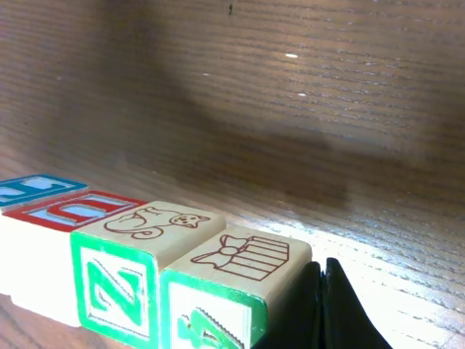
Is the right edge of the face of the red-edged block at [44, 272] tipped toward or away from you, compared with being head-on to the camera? Toward me
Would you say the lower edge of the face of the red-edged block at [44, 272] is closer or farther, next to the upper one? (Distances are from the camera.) Farther
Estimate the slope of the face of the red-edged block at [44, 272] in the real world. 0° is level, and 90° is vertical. 3 deg
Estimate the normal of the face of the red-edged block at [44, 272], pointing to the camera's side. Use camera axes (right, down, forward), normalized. (-0.51, 0.14, -0.85)
